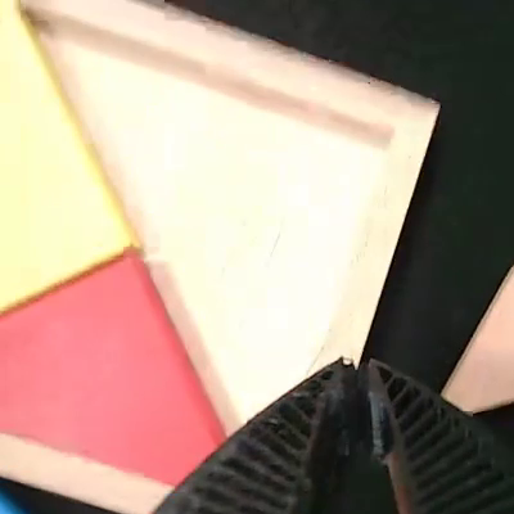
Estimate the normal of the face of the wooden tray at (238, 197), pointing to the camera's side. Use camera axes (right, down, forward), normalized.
(-0.17, -0.13, -0.98)

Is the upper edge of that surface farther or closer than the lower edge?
farther

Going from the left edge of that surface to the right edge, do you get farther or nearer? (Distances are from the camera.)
nearer

